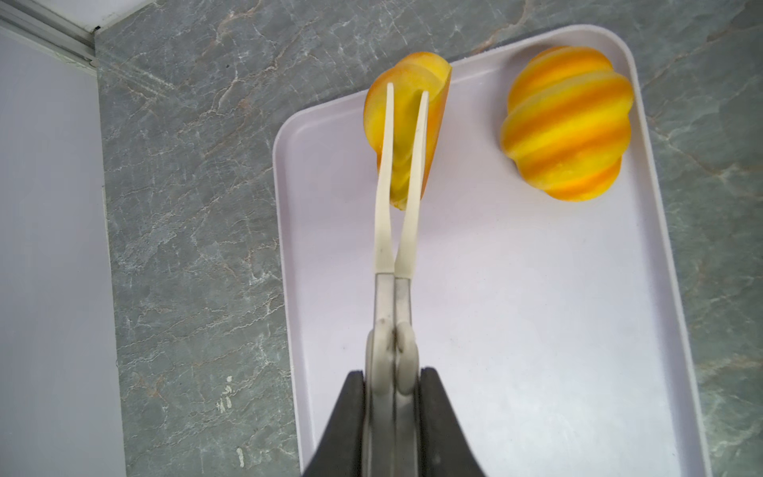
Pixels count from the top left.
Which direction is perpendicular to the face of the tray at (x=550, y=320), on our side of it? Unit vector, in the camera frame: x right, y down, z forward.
(-0.29, -0.01, -0.96)

